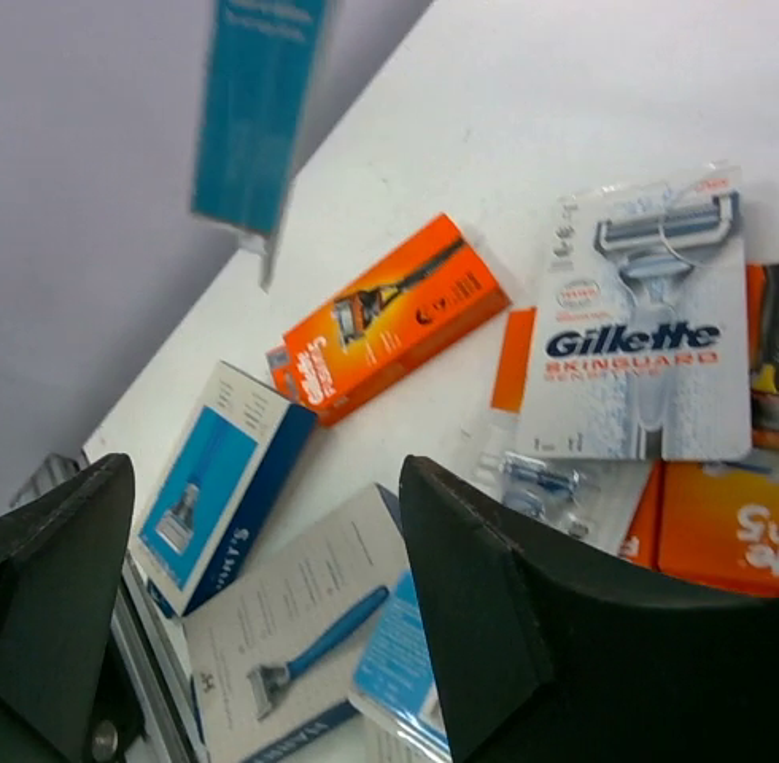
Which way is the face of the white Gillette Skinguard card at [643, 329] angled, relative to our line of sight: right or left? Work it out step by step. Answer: Normal (right, down, forward): (-0.45, -0.56, -0.70)
Result: left
